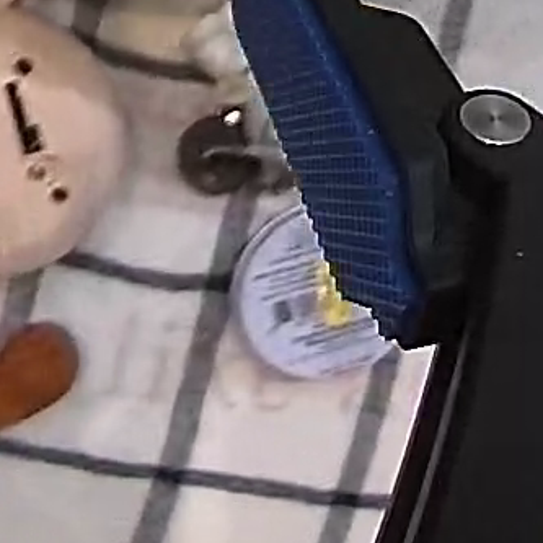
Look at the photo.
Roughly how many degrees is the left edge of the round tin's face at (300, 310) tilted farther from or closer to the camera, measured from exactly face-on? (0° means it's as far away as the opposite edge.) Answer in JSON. {"direction": "closer", "degrees": 13}
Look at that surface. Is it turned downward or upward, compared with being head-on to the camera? down
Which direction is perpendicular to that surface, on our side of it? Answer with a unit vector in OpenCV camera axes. [0.20, 0.12, -0.97]
